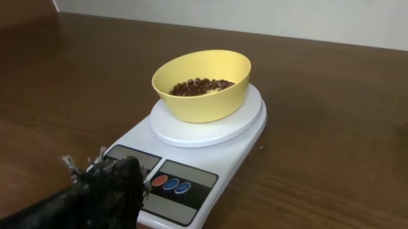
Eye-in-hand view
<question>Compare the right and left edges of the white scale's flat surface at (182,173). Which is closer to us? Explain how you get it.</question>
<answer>Normal (right, down, forward): x=-0.23, y=-0.74, z=-0.63
Result: The right edge</answer>
